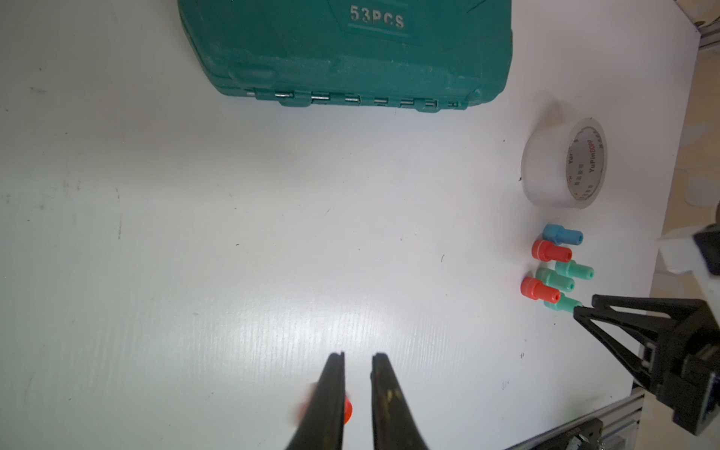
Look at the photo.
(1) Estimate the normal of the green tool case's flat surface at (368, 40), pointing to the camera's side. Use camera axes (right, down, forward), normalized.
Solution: (0.40, 0.11, -0.91)
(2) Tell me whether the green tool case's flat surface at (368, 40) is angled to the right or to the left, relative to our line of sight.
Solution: Right
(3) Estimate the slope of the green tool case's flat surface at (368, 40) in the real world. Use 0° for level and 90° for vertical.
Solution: 1°
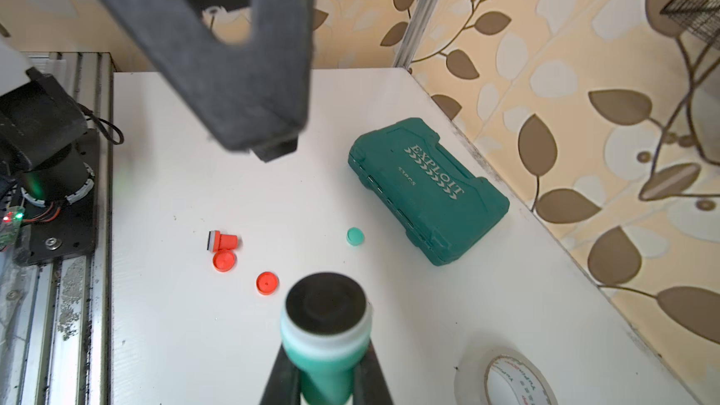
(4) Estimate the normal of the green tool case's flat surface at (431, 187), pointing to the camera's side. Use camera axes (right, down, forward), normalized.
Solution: (0.32, -0.57, -0.75)
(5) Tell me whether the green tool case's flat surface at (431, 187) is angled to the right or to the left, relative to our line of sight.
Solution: Right
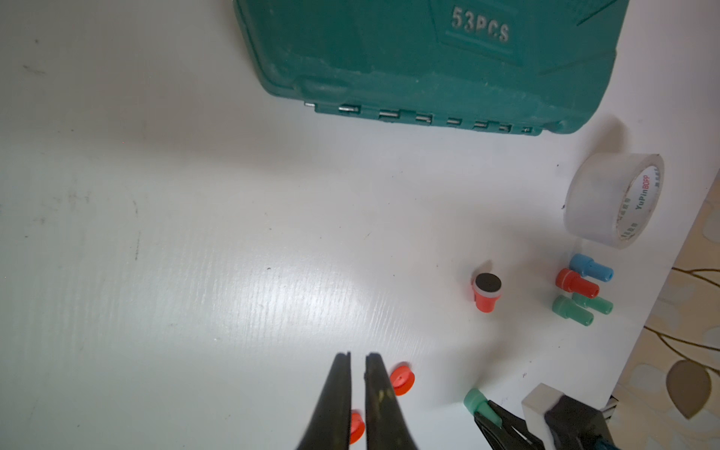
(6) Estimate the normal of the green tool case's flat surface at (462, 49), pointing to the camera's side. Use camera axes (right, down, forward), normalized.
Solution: (0.41, 0.26, -0.88)
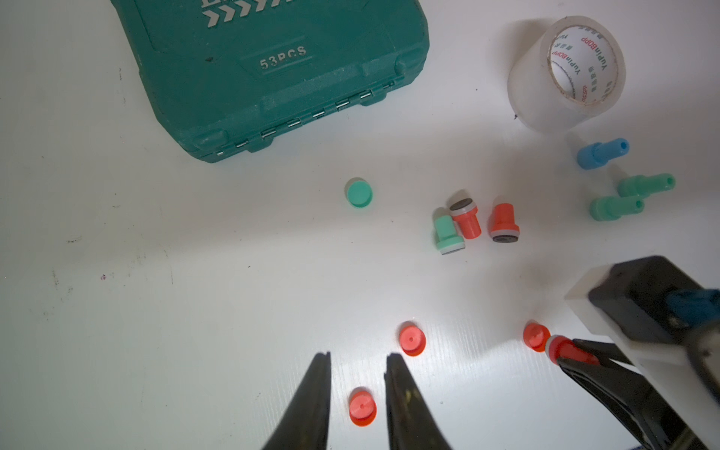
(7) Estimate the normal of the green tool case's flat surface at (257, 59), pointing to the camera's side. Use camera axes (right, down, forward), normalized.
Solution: (0.10, -0.09, -0.99)
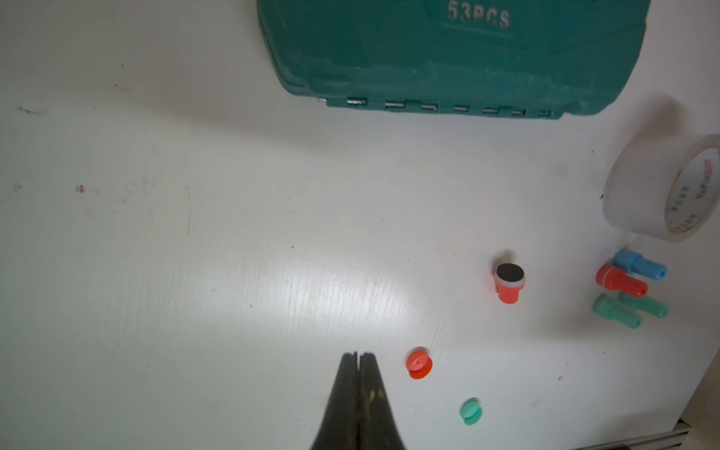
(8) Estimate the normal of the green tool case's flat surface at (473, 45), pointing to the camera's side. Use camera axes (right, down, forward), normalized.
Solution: (0.27, 0.26, -0.93)
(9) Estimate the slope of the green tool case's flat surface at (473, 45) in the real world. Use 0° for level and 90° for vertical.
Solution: 1°
